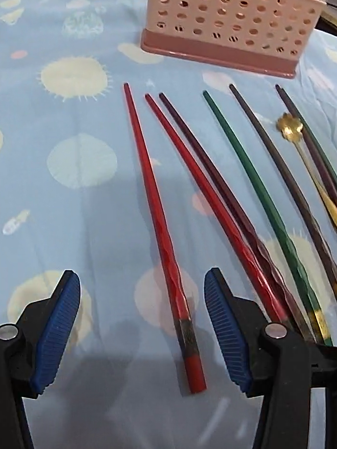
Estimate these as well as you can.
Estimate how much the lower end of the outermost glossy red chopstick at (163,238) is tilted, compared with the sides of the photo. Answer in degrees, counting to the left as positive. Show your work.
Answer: Ends: lower (199,393); upper (125,83)
Result: -13
